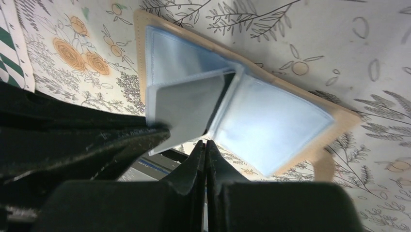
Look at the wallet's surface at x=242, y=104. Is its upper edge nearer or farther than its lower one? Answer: nearer
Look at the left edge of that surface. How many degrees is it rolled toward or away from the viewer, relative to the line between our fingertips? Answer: 26° away from the viewer
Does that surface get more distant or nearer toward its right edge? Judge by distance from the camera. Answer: nearer
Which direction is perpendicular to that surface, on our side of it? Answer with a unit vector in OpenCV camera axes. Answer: x=-0.44, y=0.66, z=-0.61
